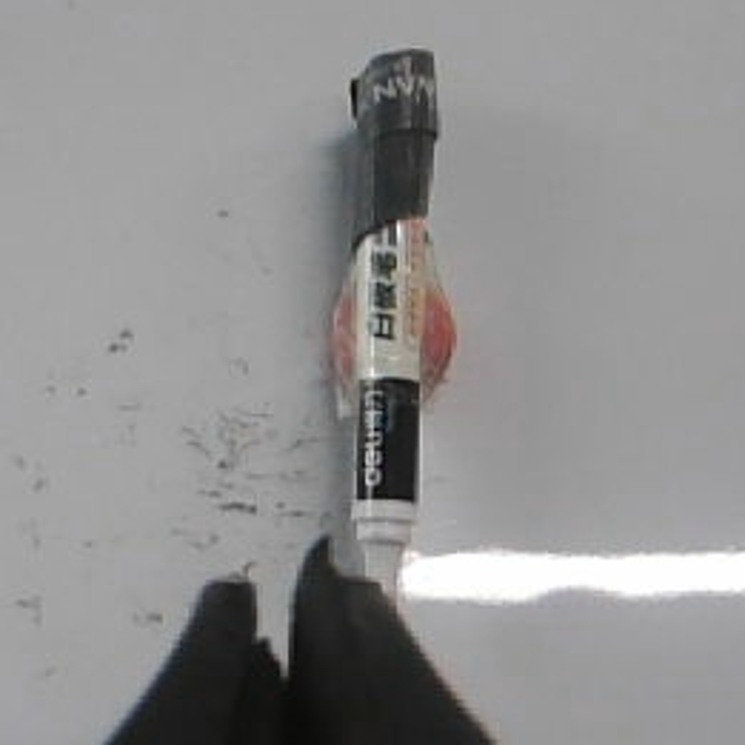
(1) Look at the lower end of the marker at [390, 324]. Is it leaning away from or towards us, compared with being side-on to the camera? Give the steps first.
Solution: Ends: lower [383, 594]; upper [397, 49]
Axis, upper to lower (right, down, forward): [-0.03, 0.98, -0.21]
Result: towards us
